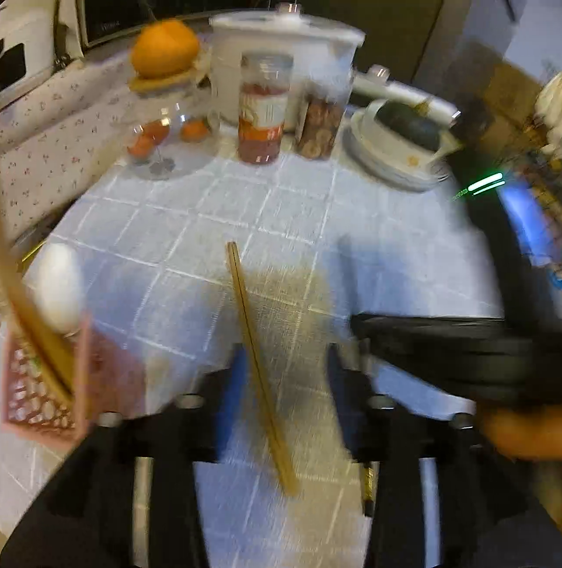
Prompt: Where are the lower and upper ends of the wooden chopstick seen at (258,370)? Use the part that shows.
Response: (292,496) and (231,241)

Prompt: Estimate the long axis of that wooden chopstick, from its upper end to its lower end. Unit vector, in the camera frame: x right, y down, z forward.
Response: x=0.24, y=0.87, z=-0.43

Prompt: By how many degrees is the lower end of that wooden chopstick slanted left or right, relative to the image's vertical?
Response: 13 degrees right

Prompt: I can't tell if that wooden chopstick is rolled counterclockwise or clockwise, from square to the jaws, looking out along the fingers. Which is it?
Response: counterclockwise

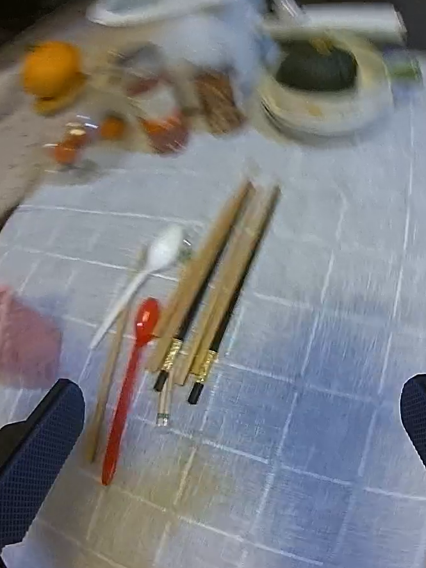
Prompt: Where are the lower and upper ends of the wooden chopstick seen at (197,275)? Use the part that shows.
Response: (148,371) and (248,179)

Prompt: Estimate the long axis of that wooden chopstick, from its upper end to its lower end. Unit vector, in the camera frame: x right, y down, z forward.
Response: x=-0.41, y=0.83, z=-0.38

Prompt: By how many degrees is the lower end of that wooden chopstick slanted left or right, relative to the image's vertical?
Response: 28 degrees left

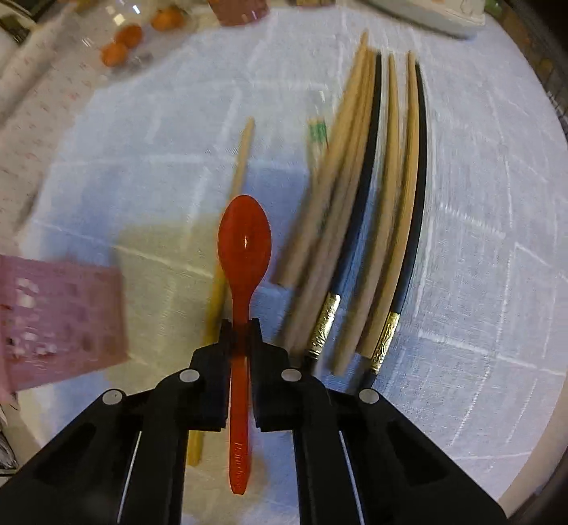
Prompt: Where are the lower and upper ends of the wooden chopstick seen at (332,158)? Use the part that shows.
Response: (285,287) and (365,31)

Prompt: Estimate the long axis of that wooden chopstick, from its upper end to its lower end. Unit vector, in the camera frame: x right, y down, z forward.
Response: x=-0.37, y=0.93, z=-0.05

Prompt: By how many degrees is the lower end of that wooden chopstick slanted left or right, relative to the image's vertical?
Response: 17 degrees left

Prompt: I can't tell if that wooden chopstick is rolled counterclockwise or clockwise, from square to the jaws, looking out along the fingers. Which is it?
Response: clockwise

